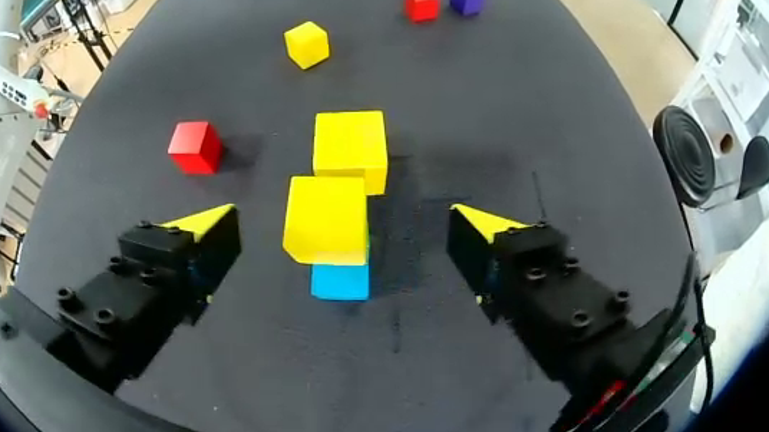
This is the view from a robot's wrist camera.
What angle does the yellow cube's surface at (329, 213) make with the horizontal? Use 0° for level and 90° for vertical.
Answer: 2°
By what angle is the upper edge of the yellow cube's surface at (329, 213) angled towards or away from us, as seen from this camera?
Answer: away by 19°
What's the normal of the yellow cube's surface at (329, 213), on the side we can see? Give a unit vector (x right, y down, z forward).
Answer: [0.06, -0.31, -0.95]
